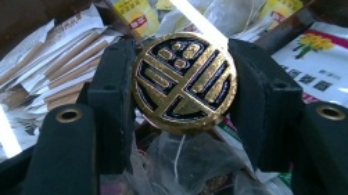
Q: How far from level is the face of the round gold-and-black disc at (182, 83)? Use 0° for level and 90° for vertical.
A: 1 deg.
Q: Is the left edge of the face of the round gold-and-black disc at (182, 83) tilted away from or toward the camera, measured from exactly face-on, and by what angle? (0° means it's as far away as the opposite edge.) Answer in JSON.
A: {"direction": "none", "degrees": 0}
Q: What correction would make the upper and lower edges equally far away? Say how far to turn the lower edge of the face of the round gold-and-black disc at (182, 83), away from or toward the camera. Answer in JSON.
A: {"turn": "away", "degrees": 26}
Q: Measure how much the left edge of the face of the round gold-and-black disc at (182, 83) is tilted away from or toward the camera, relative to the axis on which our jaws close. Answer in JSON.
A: {"direction": "away", "degrees": 5}
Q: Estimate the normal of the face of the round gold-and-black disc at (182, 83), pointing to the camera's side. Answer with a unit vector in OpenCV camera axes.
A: x=-0.03, y=-0.39, z=-0.92
